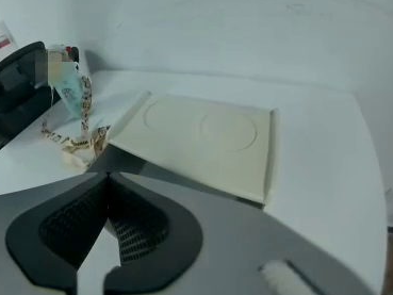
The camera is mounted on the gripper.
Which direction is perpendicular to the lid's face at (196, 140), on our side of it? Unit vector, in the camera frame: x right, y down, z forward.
(-0.01, -0.55, -0.83)
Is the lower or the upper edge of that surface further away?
the upper edge
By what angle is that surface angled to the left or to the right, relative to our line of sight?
1° to the left
